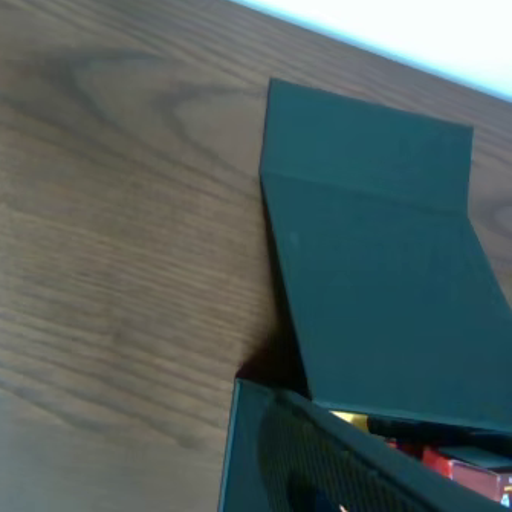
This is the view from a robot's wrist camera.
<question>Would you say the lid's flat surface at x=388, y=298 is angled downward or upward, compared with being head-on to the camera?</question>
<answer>up</answer>
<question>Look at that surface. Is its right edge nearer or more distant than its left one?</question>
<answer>more distant</answer>
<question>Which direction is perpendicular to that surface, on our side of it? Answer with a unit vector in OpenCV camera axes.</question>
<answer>[0.58, -0.48, -0.66]</answer>
